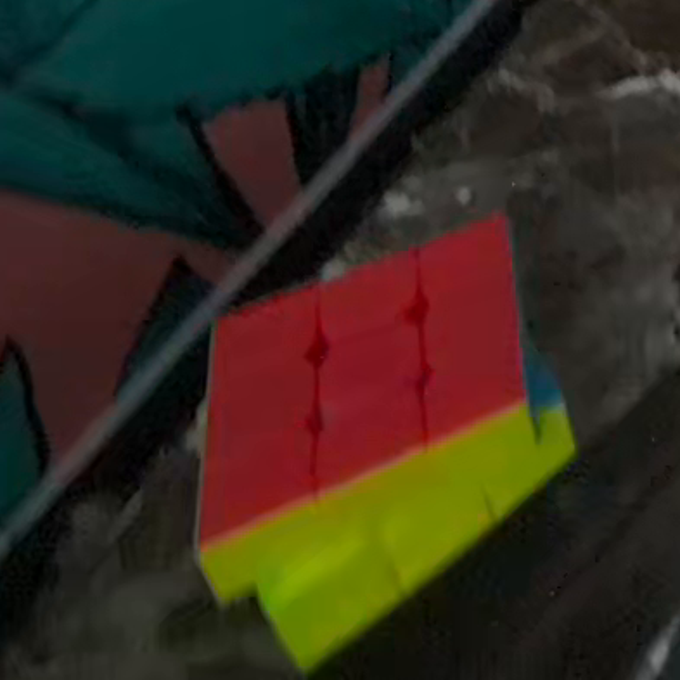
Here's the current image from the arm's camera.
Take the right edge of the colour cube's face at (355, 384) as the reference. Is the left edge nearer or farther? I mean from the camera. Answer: farther
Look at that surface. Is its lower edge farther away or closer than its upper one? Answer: closer
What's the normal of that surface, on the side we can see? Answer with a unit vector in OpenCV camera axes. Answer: (-0.25, -0.59, -0.77)
